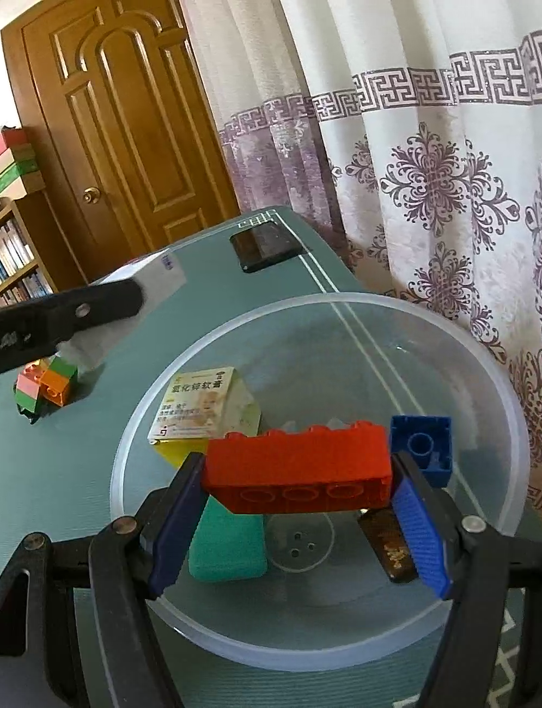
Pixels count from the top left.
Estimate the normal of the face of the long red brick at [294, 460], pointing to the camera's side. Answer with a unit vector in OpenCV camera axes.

[-0.23, -0.64, -0.73]

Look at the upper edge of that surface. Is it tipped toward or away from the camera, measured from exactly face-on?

away

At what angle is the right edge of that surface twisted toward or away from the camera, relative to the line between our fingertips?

toward by 10°

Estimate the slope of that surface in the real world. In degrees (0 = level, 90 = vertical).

10°

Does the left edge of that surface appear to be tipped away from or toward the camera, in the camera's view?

away

